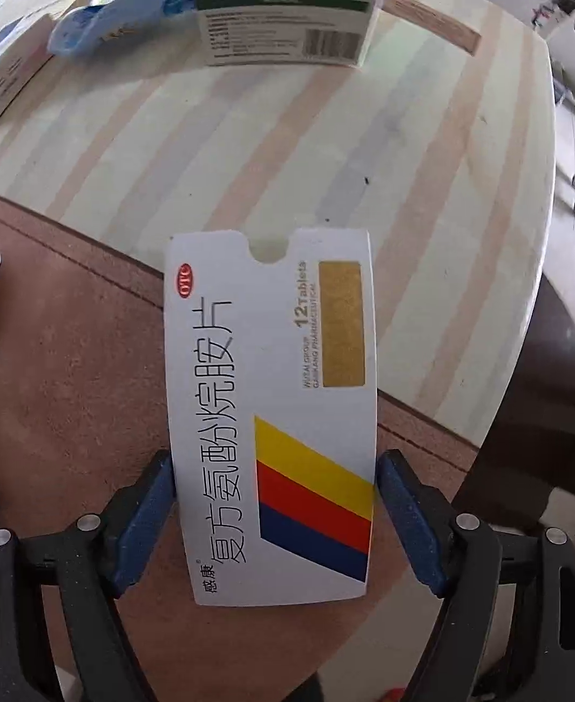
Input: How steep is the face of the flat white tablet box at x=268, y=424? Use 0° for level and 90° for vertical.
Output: 1°
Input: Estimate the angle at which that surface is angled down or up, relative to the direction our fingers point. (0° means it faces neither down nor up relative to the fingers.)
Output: 14° up
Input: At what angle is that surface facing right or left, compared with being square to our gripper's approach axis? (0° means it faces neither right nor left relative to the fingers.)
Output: 0°
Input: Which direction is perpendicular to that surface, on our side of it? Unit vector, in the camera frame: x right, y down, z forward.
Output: [0.03, -0.03, -1.00]
